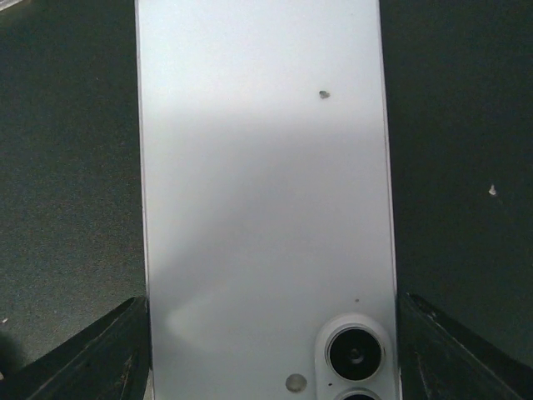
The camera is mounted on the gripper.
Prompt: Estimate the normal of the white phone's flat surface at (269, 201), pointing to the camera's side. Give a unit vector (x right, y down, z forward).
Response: (-0.05, -0.03, -1.00)

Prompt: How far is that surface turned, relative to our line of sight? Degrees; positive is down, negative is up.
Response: -2

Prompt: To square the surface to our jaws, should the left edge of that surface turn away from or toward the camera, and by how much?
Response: Turn it toward the camera by 2 degrees.

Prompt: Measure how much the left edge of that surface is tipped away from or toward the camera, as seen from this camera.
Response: Away by 2 degrees.

